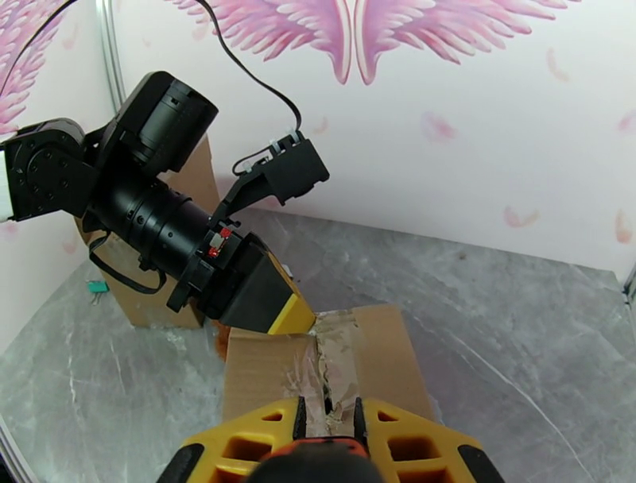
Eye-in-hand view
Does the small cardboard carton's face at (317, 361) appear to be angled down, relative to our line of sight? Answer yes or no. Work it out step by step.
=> Normal (right, down, forward): (-0.10, -0.80, -0.60)
Result: No
